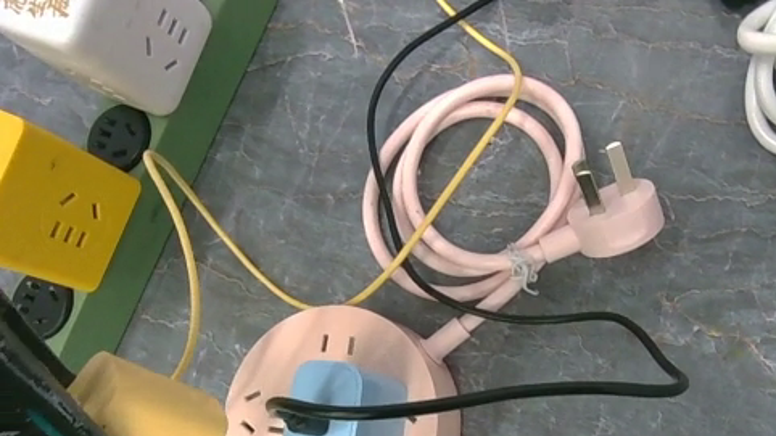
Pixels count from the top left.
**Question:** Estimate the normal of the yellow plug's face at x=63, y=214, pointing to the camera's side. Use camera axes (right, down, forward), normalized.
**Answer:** x=0.82, y=0.27, z=-0.50

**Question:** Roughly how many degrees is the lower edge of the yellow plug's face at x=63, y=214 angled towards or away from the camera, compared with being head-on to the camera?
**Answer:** away from the camera by 17 deg

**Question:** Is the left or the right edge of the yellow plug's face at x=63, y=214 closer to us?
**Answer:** the left edge

